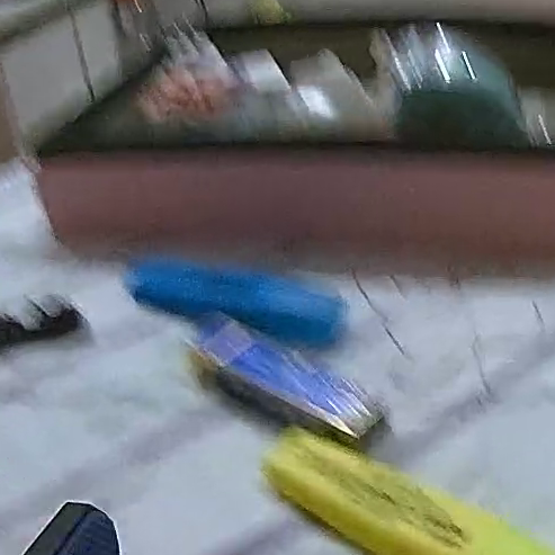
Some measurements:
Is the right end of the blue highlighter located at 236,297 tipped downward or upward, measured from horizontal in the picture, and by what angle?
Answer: down by 13°
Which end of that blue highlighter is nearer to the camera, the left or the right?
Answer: right
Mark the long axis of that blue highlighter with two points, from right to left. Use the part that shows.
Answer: 345,321 and 128,273
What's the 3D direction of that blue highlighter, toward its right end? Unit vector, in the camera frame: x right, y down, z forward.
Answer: [0.85, 0.17, -0.49]
